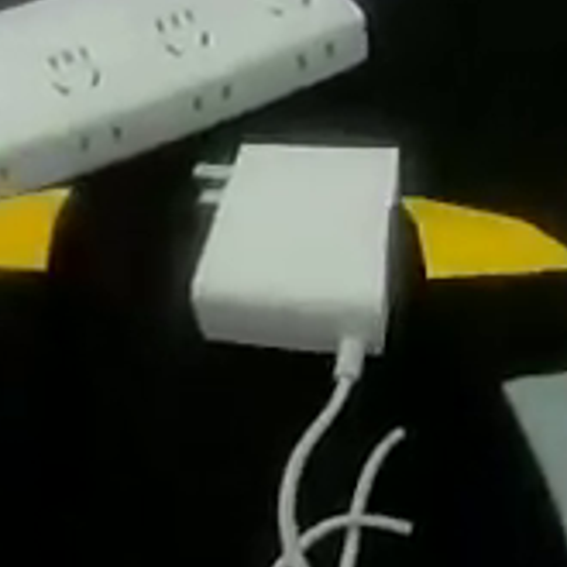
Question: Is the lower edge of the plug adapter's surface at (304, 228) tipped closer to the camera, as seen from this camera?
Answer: Yes.

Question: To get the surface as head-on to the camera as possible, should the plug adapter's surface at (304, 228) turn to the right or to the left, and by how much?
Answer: Turn it 5° to the right.

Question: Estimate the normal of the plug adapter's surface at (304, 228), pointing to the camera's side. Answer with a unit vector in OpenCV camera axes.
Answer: (-0.09, -0.57, -0.81)

